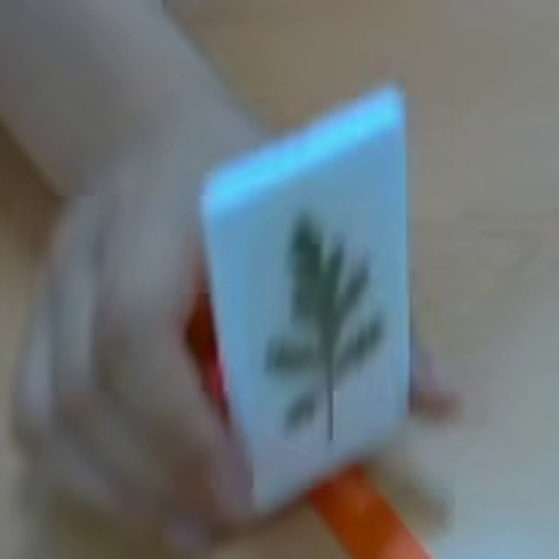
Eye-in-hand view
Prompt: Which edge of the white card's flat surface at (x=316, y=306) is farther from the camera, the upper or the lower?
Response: The lower edge.

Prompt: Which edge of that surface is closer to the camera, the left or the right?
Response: The left edge.

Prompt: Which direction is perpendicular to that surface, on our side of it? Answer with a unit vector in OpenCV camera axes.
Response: (0.57, 0.40, -0.72)

